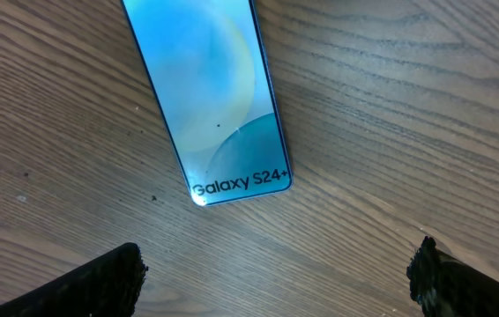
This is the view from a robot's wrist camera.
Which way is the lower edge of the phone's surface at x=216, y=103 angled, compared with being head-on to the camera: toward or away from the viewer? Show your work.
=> Normal (right, down, forward): (-0.10, 0.35, -0.93)
Result: away from the viewer
